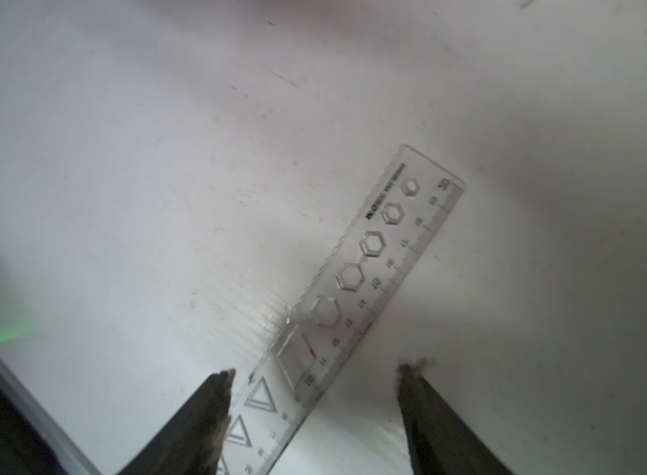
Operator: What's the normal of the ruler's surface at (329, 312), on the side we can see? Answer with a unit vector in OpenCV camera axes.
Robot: x=-0.14, y=-0.03, z=-0.99
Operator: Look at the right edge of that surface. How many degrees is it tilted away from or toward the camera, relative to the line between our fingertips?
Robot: toward the camera by 11 degrees
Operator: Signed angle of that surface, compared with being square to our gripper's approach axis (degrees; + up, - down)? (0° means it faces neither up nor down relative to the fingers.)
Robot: 28
